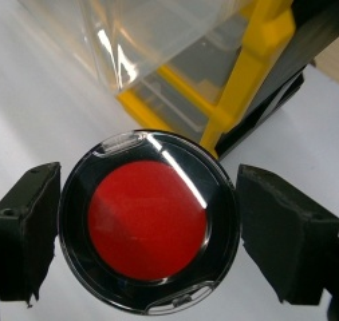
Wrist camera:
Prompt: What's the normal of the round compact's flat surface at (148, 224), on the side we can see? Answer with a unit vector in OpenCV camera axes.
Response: (0.17, -0.19, -0.97)

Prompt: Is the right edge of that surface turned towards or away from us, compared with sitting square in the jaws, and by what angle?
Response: 0°

